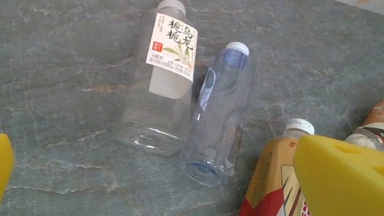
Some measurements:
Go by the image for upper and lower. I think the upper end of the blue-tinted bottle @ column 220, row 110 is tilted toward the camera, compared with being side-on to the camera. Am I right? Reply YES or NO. NO
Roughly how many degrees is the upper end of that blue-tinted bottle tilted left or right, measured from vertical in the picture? right by 13 degrees
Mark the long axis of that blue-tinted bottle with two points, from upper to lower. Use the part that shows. column 236, row 41 and column 203, row 184
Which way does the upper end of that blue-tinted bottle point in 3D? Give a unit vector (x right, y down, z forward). [0.26, -0.78, 0.57]
